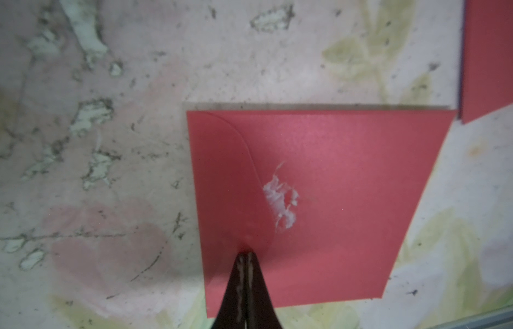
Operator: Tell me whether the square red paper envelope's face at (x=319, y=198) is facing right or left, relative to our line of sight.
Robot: Right
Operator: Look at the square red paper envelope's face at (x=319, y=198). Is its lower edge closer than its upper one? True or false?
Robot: False
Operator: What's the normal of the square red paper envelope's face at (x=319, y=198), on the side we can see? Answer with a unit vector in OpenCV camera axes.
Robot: [0.14, 0.37, -0.92]
